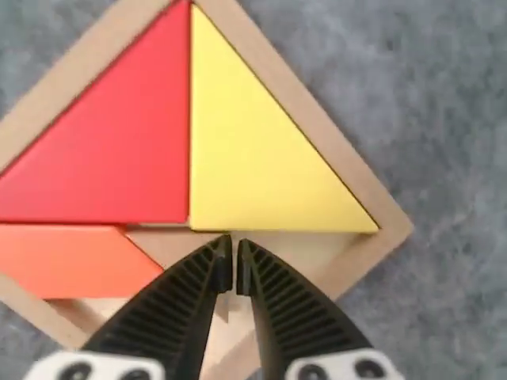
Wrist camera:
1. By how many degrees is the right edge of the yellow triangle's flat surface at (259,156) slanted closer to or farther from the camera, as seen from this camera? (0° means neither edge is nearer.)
Farther by 9 degrees.
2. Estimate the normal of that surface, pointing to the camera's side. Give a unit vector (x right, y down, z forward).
x=0.14, y=0.21, z=-0.97
